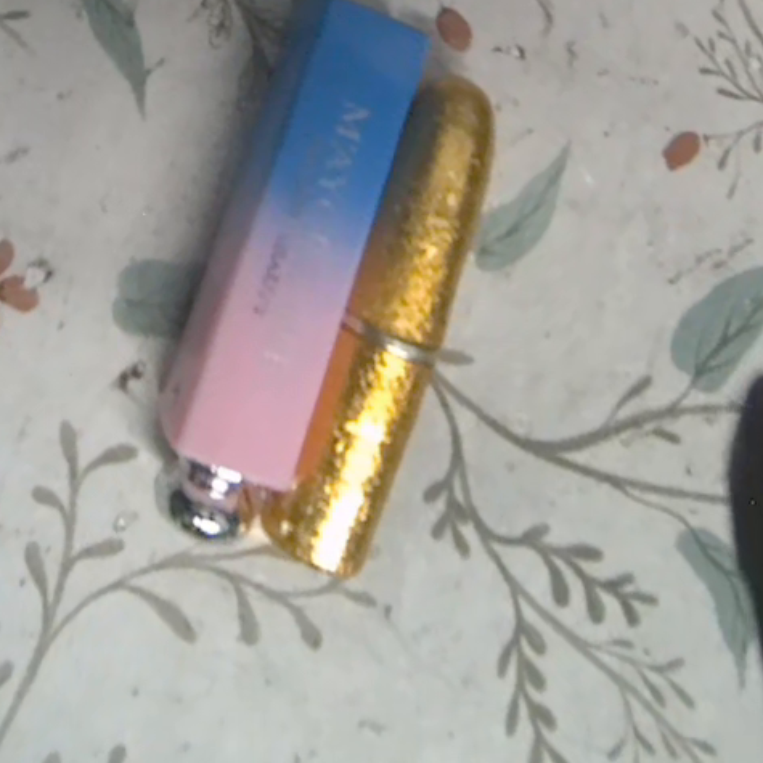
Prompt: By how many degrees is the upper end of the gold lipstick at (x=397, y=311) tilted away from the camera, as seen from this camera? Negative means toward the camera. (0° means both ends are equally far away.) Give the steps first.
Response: Ends: upper (x=467, y=83); lower (x=316, y=569)
Axis, lower to upper (right, down, forward): (0.36, -0.91, -0.22)
Result: -10

